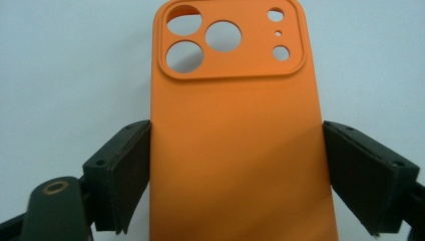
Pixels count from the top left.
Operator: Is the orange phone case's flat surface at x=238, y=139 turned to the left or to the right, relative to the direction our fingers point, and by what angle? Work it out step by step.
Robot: Normal (right, down, forward): x=0.00, y=-0.19, z=-0.98
Fingers: x=0.00, y=-0.32, z=0.95
Result: 0 degrees
